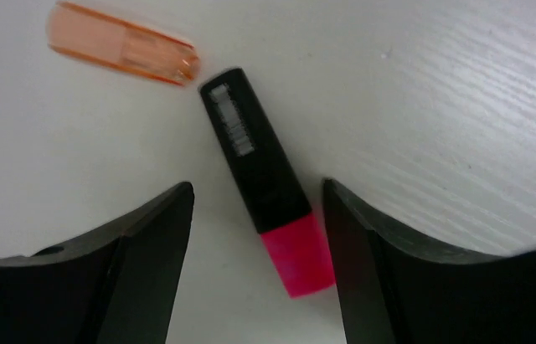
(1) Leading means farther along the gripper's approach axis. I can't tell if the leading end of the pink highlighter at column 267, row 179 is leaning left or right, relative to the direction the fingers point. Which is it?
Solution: left
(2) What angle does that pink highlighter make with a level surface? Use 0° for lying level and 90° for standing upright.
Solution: 3 degrees
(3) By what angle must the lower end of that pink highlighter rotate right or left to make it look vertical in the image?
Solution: turn it left by 24 degrees
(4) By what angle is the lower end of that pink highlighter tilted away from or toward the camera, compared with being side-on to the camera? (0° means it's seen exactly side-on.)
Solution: 0 degrees
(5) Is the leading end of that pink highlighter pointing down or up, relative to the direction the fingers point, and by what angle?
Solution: up by 34 degrees
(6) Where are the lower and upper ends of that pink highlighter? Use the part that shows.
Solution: column 317, row 292 and column 220, row 73
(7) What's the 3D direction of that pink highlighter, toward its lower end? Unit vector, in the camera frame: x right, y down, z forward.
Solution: [0.41, 0.91, -0.02]
